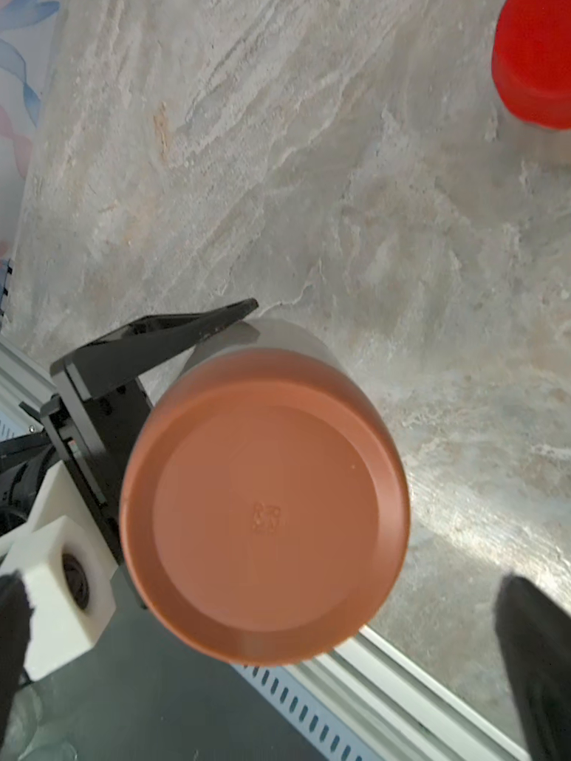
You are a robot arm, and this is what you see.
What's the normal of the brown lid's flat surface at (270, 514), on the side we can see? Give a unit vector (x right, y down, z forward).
[-0.01, 0.24, -0.97]
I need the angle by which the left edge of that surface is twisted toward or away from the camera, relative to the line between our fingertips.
away from the camera by 2°
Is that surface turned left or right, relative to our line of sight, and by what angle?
left by 3°
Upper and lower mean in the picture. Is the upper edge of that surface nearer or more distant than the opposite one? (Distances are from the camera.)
nearer
